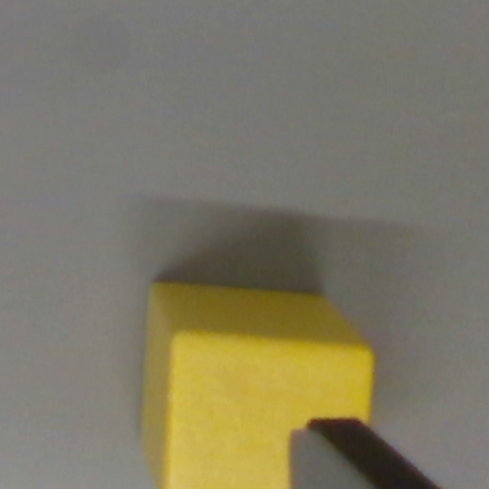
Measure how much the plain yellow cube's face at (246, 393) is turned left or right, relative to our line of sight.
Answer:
Right by 9 deg.
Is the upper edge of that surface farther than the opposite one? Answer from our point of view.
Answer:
No.
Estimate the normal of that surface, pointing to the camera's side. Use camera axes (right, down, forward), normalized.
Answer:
[0.15, 0.14, -0.98]
